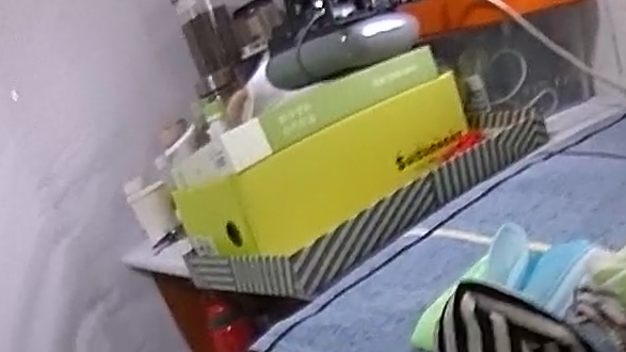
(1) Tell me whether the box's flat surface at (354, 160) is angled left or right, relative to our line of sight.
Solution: Right.
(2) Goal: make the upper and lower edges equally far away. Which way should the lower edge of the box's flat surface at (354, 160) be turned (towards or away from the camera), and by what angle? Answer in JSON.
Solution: {"turn": "away", "degrees": 3}
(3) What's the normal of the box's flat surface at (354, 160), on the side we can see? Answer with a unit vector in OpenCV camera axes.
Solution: [0.54, -0.04, -0.84]
